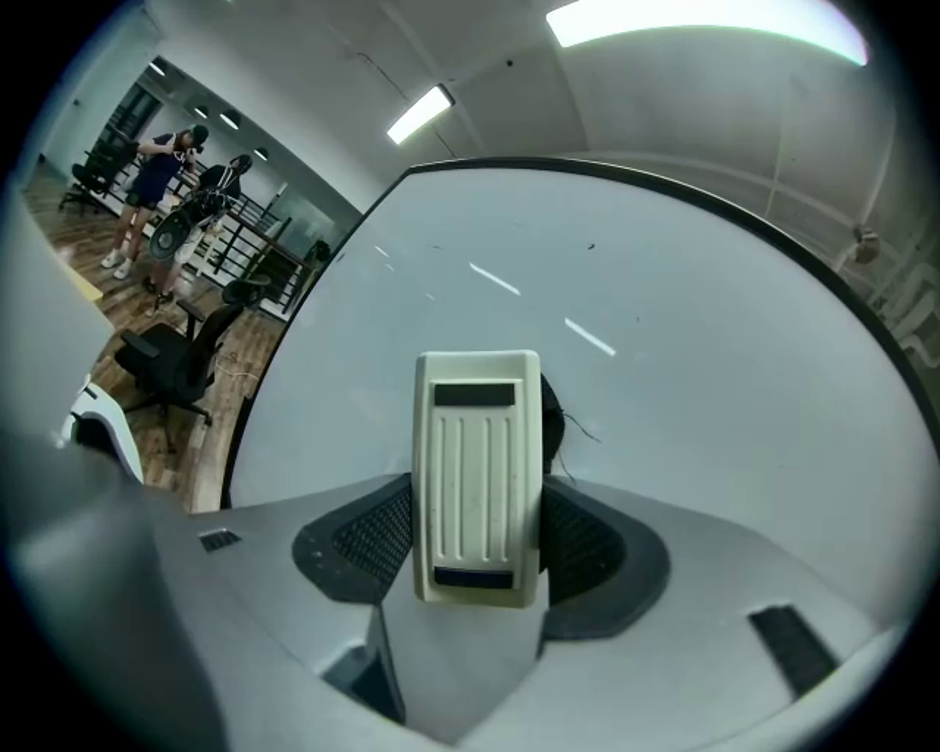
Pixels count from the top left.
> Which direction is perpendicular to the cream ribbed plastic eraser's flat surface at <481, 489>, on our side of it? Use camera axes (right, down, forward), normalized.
x=-0.09, y=-0.19, z=-0.98
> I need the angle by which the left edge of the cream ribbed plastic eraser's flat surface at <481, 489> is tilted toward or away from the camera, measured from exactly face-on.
2 degrees away.
